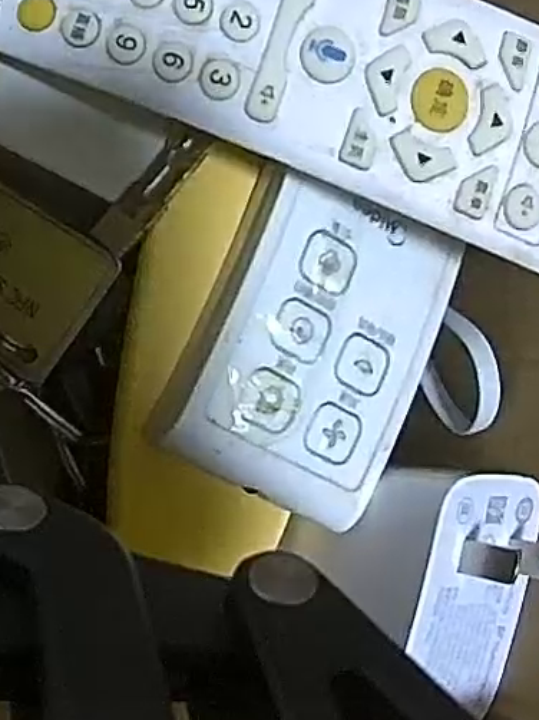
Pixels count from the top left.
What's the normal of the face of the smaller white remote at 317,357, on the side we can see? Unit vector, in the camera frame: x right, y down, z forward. (0.43, 0.03, -0.90)
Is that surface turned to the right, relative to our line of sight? yes
